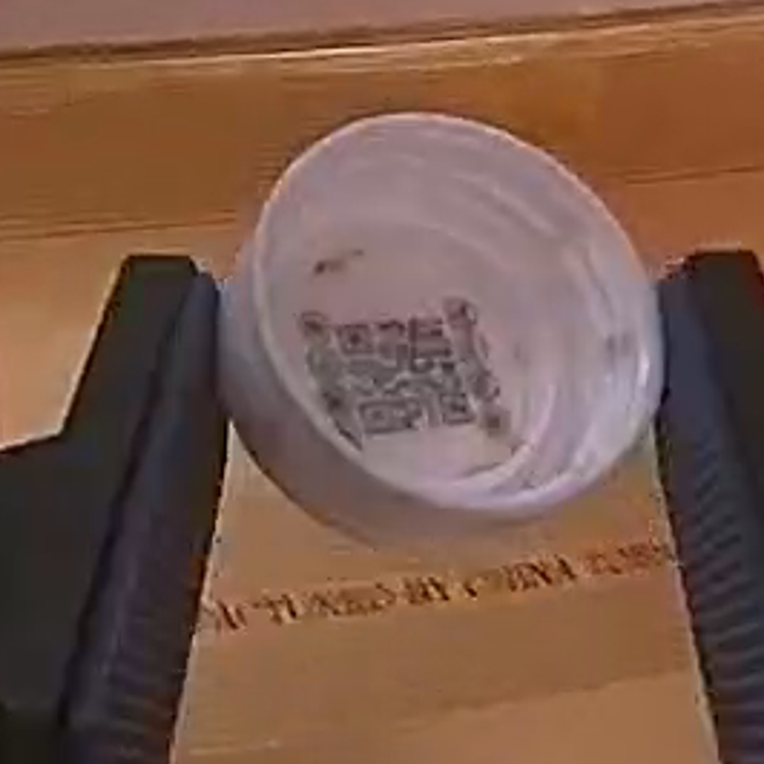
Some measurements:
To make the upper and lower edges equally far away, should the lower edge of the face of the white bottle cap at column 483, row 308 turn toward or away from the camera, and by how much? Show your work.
Normal (right, down, forward): x=0.16, y=-0.35, z=-0.92
Result: Turn it 23 deg away from the camera.

